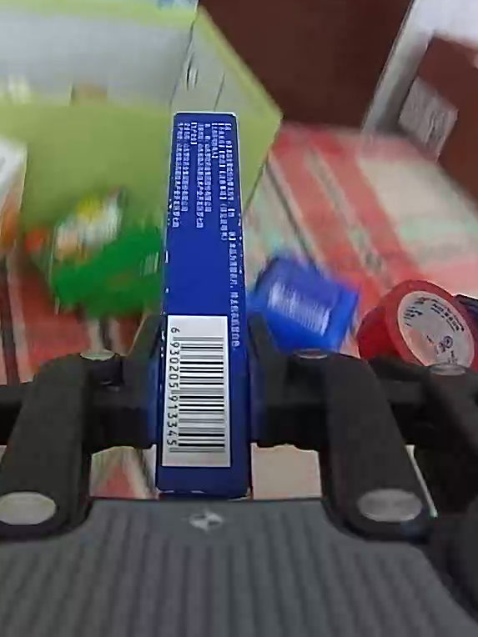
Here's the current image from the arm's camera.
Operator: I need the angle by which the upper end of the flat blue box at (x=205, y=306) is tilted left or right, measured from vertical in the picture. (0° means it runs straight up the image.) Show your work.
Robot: Ends: upper (x=205, y=112); lower (x=204, y=499)
Result: 0 degrees.
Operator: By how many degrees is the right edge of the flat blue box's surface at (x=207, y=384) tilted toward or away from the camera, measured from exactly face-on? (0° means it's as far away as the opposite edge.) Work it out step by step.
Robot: Normal (right, down, forward): [0.05, -0.60, -0.80]
Result: Away by 1 degree.
